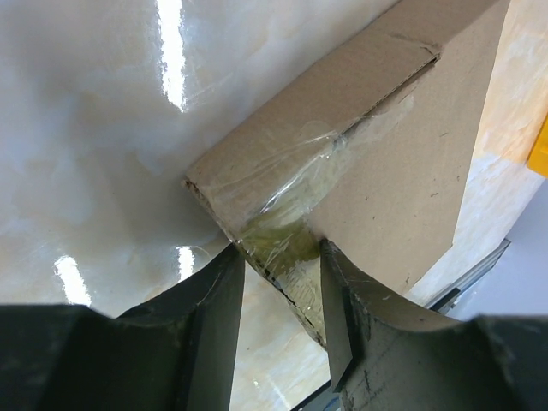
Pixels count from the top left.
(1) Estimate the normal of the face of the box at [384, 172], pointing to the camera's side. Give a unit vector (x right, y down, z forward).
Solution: x=0.60, y=0.51, z=-0.62
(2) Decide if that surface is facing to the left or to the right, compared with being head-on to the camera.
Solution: to the right
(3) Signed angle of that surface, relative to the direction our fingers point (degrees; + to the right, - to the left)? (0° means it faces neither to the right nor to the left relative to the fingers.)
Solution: 38
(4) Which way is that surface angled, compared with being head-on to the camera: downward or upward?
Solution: downward
